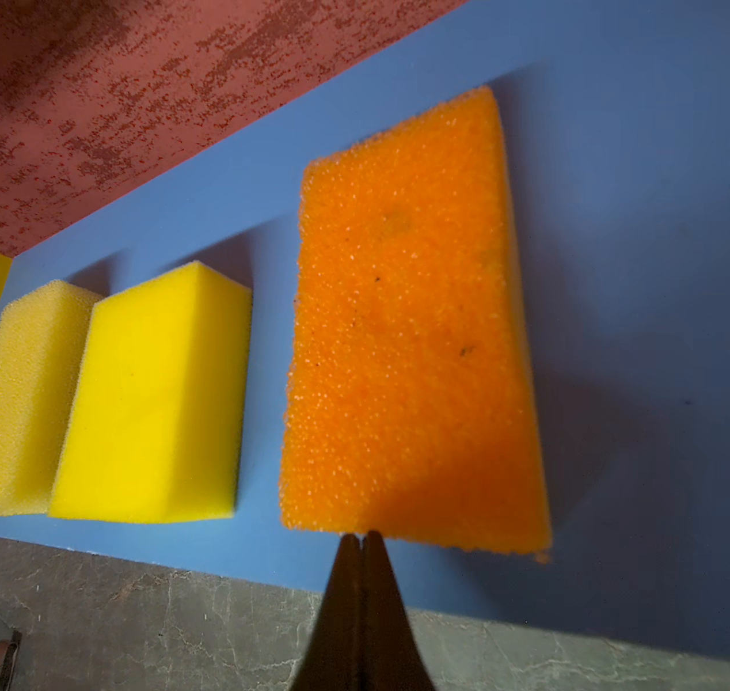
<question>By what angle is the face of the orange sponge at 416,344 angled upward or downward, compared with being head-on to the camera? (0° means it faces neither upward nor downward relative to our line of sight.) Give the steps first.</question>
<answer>Normal (right, down, forward): (-0.50, -0.27, -0.83)
Result: 17° up</answer>
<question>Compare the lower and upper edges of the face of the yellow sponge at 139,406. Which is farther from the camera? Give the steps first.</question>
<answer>Normal (right, down, forward): (-0.44, -0.29, -0.85)
Result: upper</answer>
